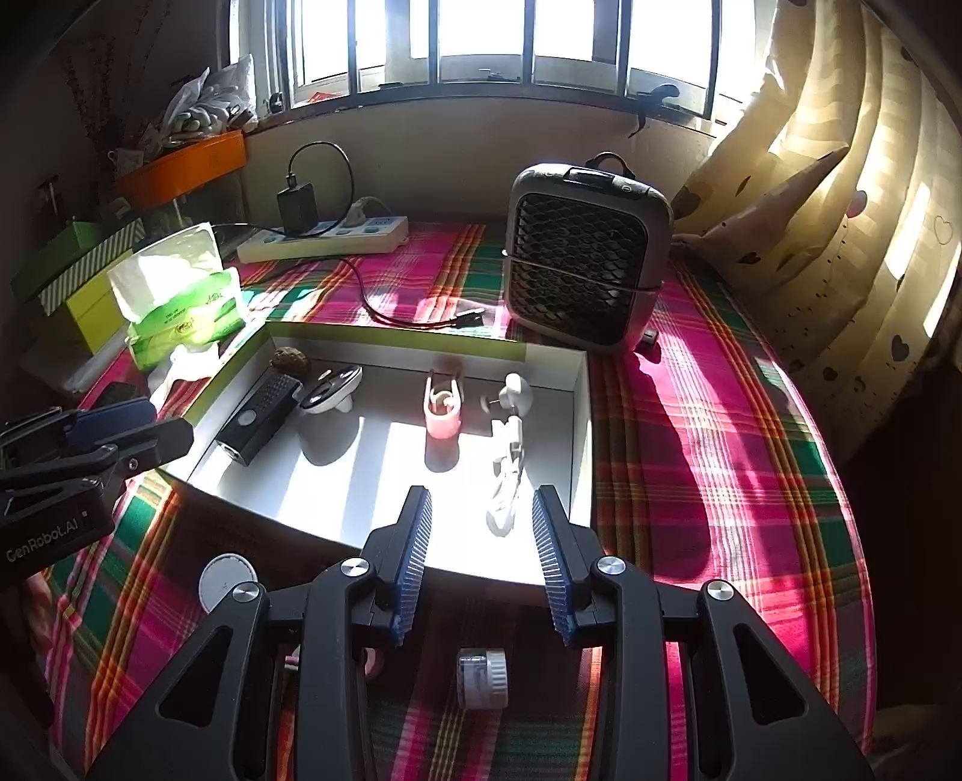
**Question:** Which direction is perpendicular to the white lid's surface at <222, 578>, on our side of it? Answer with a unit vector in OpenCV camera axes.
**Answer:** (0.01, -0.73, -0.68)

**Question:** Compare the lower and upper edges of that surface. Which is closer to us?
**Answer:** The lower edge

